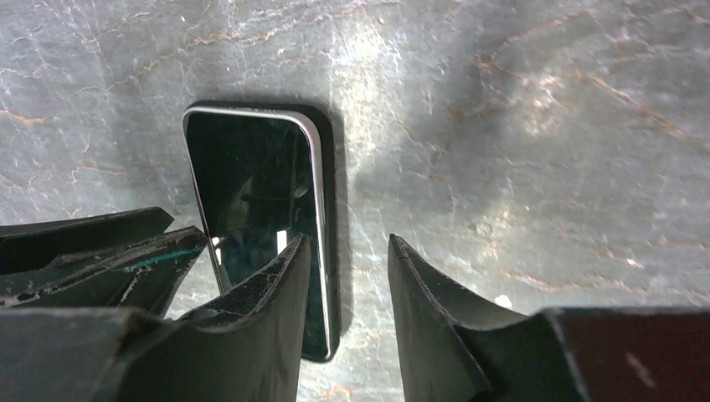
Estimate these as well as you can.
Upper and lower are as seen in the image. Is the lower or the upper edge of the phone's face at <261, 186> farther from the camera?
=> Lower.
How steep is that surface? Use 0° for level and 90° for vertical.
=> 1 degree.
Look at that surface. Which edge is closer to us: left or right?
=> Right.
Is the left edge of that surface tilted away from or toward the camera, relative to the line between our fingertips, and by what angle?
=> Away by 19 degrees.
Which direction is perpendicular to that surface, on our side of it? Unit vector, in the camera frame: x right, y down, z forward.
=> [-0.32, 0.42, -0.85]
